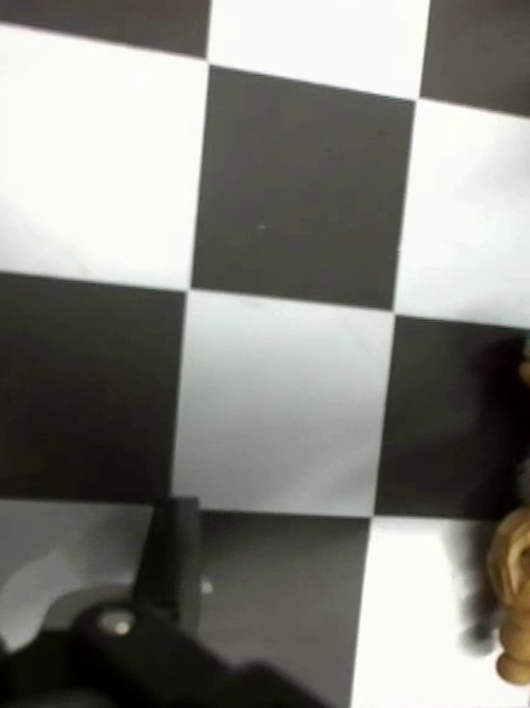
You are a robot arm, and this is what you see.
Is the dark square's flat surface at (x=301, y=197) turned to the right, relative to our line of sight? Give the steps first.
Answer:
Normal (right, down, forward): x=0.24, y=0.04, z=-0.97
Result: yep
